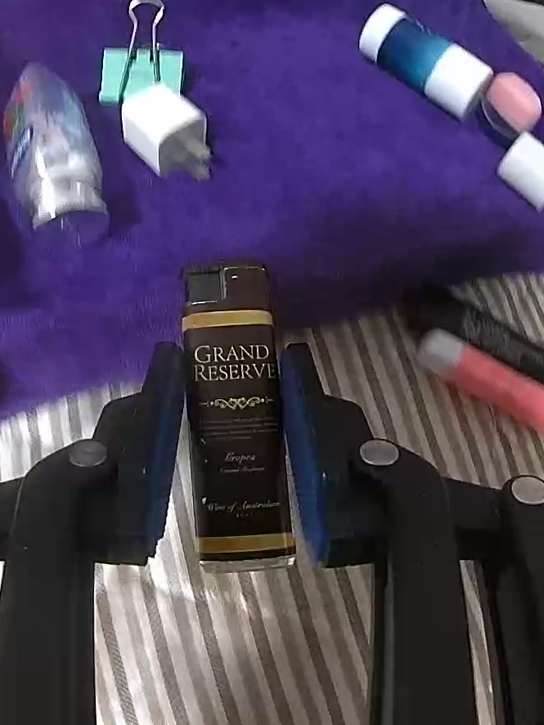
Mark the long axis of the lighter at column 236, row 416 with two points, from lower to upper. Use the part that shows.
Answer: column 243, row 567 and column 229, row 263
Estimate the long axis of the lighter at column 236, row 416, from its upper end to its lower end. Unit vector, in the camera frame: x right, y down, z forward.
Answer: (0.08, 0.96, -0.26)
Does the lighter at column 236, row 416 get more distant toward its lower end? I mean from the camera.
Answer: no
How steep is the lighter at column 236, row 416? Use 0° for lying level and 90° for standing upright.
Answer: 3 degrees
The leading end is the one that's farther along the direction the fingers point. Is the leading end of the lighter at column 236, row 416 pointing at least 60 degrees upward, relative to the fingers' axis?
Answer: no
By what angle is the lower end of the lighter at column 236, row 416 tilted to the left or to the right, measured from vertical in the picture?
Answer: to the right by 3 degrees
